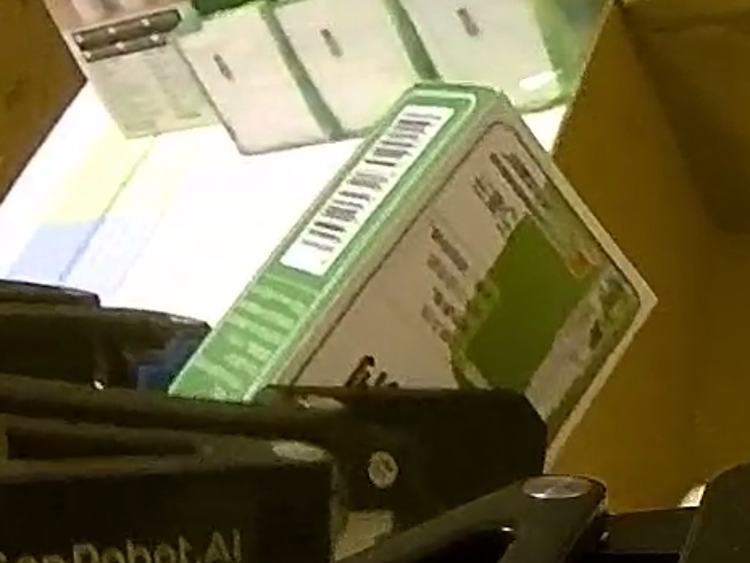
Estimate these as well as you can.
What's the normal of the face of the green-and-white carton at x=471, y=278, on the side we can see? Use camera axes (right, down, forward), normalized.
[0.47, 0.06, -0.88]
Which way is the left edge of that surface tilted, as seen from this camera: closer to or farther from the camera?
Closer to the camera.
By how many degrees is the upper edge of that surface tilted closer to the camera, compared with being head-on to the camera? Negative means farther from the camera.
3
